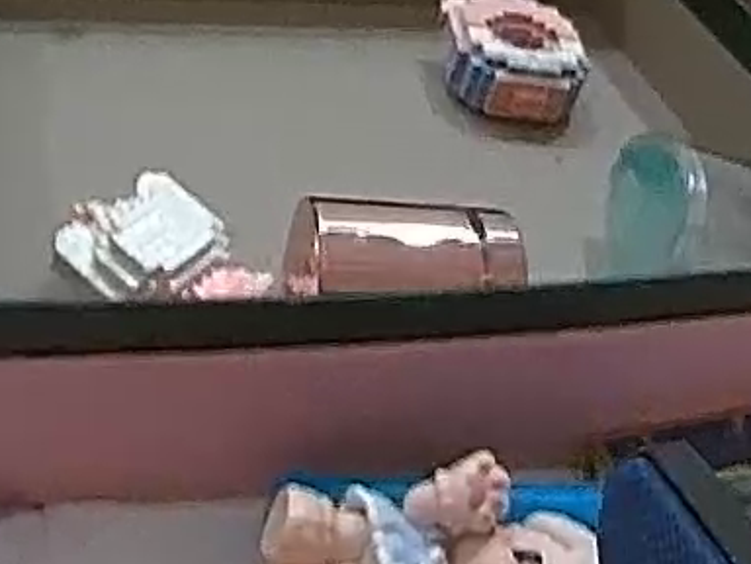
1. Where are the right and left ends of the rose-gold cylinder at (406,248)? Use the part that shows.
(527,251) and (285,244)
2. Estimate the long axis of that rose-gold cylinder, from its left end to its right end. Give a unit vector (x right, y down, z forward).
[0.95, 0.03, 0.30]
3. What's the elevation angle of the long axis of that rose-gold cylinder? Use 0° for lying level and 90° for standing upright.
0°
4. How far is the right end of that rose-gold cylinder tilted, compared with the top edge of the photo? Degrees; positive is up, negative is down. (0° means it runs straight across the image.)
-2
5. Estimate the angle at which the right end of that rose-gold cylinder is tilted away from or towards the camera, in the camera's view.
19° away
